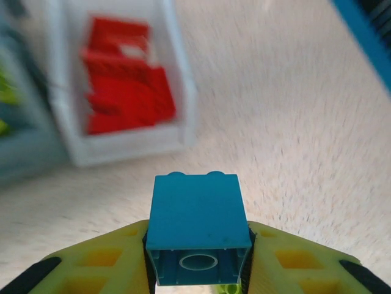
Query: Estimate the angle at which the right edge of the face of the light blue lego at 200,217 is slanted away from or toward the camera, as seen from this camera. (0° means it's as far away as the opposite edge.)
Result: toward the camera by 1 degree
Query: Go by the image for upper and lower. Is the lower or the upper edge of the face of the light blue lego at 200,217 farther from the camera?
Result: the upper edge
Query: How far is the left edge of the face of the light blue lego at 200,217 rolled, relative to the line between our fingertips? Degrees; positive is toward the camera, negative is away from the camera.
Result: -1
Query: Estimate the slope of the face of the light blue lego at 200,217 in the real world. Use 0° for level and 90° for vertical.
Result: 33 degrees
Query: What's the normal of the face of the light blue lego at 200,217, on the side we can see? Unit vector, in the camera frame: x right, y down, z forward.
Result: [-0.03, -0.77, -0.64]
